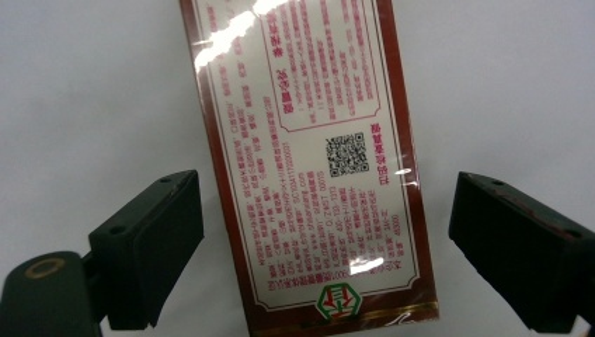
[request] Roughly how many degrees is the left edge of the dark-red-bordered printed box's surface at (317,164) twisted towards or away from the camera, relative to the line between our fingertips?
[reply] 1 deg away from the camera
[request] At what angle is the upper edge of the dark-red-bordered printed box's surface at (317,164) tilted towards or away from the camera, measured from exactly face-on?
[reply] 3 deg towards the camera
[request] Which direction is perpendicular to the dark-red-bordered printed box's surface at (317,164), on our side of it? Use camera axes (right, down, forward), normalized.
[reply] (-0.02, 0.07, -1.00)
